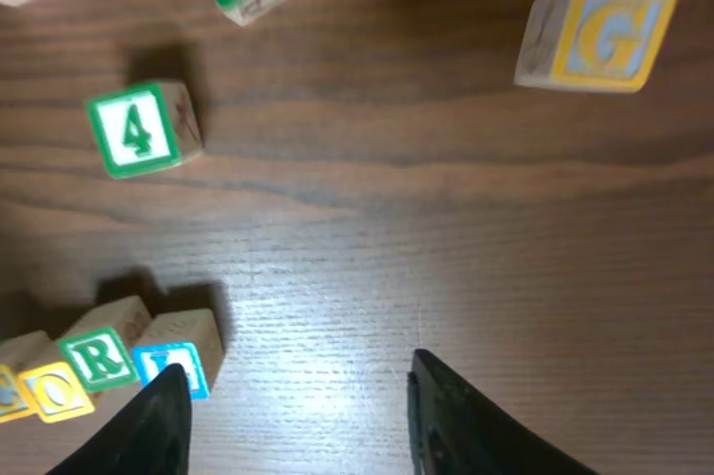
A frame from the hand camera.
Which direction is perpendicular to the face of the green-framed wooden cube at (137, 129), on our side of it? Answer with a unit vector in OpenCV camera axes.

(0.07, 0.33, -0.94)

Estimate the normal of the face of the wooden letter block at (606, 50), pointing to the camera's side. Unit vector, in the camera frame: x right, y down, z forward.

(0.03, 0.33, -0.94)

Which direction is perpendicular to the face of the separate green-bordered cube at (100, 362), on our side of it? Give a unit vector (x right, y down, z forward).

(0.07, 0.30, -0.95)

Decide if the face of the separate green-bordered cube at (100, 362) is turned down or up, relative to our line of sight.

Down

